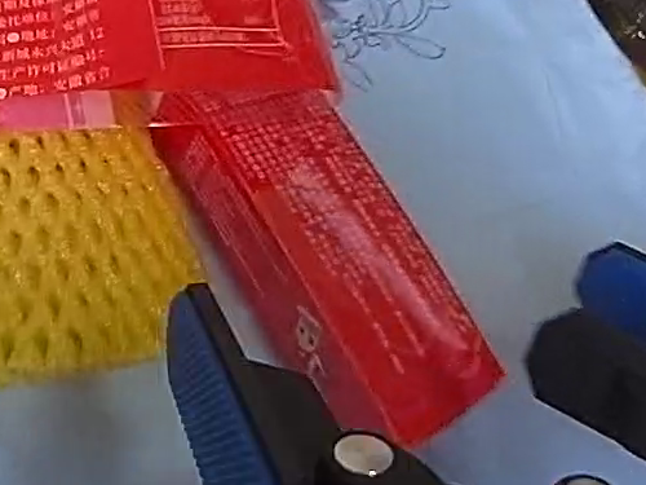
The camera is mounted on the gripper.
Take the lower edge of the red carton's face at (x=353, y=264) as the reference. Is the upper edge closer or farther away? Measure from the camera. farther away
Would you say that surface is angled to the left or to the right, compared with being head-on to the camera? right
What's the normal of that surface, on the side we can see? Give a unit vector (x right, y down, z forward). [0.46, -0.49, -0.75]
